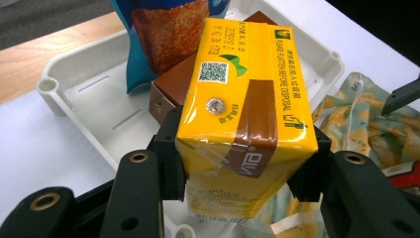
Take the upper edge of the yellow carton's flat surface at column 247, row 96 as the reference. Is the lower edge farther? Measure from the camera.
No.
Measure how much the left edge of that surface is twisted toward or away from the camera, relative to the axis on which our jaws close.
Toward by 3°.
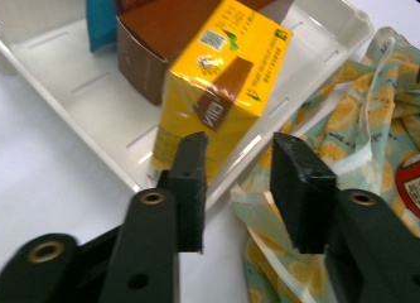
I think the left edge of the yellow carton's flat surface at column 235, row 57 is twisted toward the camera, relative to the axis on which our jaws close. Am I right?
Yes.
